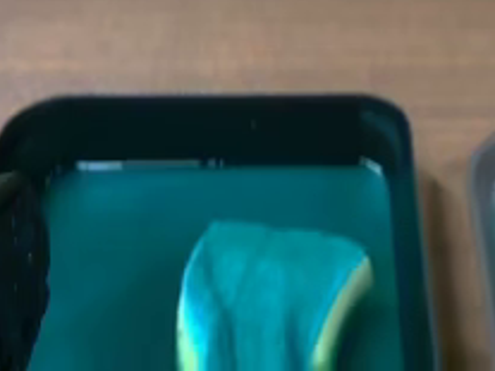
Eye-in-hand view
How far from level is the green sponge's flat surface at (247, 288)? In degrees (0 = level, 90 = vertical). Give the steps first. Normal (right, down, forward): x=-0.11, y=-0.70, z=-0.71
Up: x=-0.06, y=-0.74, z=-0.67
Result: 4 degrees
